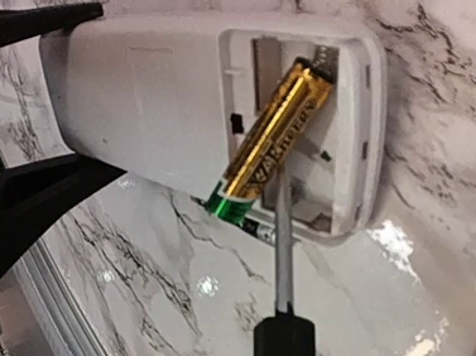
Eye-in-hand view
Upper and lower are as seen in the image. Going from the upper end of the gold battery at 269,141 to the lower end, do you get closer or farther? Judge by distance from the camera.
farther
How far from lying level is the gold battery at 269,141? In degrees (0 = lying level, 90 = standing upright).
13 degrees
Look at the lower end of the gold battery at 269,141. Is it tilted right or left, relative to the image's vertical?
left
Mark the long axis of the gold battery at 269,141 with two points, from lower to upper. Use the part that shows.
221,219 and 320,65
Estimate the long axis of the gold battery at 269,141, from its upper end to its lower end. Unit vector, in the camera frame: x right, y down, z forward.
x=-0.48, y=0.80, z=0.36
